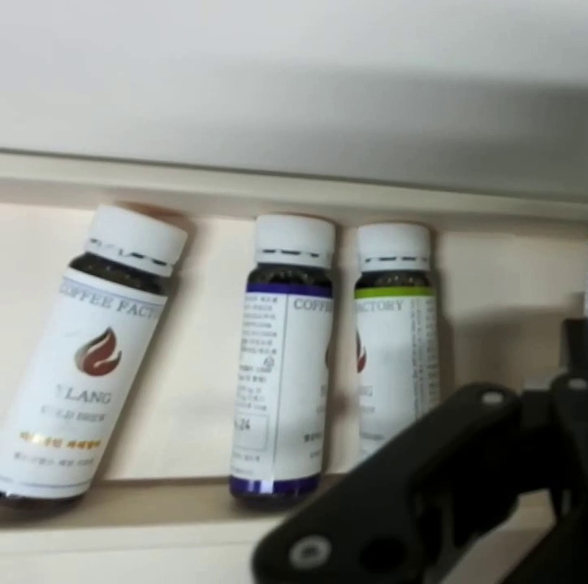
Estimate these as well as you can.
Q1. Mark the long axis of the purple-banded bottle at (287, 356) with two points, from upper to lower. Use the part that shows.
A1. (298, 215) and (274, 504)

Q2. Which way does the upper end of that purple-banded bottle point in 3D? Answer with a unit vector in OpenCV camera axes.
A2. (0.08, -1.00, 0.04)

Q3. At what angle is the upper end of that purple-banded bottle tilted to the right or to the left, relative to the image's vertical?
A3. Right by 5°

